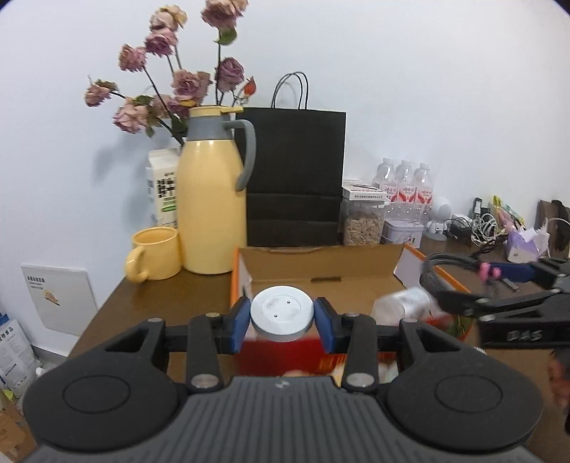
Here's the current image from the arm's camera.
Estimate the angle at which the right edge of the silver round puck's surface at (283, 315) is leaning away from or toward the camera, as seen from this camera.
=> 1 degree away.
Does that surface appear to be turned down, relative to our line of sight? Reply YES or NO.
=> NO
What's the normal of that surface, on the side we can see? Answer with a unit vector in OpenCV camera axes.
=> x=0.01, y=-0.77, z=-0.63
